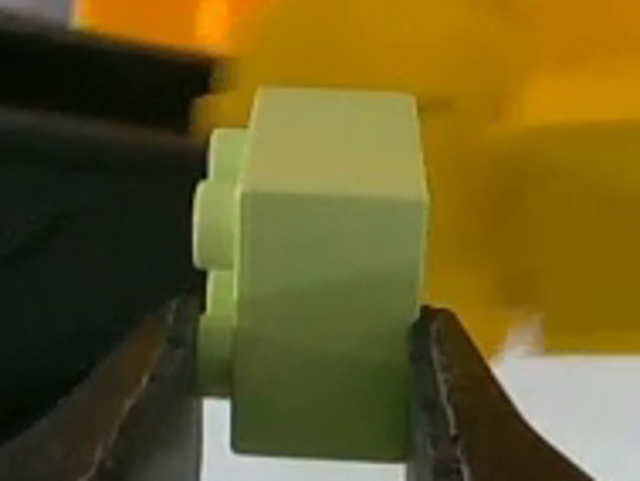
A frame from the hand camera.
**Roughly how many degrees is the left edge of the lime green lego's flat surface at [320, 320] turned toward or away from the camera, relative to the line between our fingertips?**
1 degree away

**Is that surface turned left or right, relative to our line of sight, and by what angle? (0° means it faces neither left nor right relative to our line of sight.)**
4 degrees left

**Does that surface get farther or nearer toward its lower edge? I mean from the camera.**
farther

